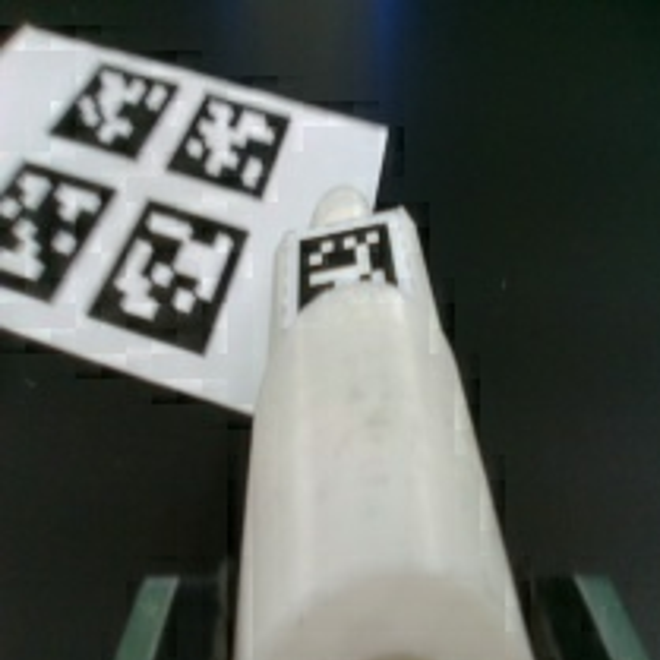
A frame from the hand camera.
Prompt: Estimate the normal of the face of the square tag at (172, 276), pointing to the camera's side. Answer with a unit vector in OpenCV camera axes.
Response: x=0.01, y=-0.76, z=-0.65

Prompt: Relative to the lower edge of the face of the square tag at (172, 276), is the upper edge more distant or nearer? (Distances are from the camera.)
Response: more distant

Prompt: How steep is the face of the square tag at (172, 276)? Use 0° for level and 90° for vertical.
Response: 0°

